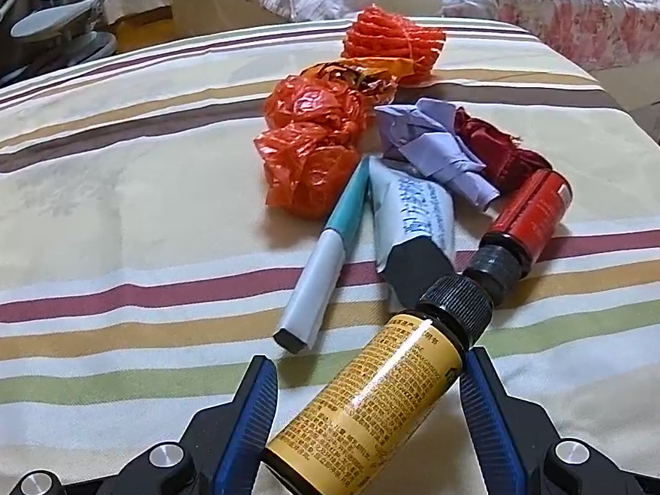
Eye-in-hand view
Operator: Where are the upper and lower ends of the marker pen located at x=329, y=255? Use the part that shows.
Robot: x=371, y=159 and x=288, y=351
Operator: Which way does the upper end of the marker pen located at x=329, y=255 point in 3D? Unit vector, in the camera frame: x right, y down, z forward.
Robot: (0.30, -0.67, 0.68)
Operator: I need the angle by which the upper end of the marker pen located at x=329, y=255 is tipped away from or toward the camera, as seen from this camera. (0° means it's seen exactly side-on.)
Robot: Away by 44°.
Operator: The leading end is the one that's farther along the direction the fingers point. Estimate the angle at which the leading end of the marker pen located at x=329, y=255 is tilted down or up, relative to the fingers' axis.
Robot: Up by 29°.
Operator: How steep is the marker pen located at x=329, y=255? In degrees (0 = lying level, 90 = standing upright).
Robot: 2°.
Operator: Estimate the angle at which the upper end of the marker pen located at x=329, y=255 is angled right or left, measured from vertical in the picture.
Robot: Right by 23°.
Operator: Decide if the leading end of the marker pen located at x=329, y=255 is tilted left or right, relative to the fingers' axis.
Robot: Right.
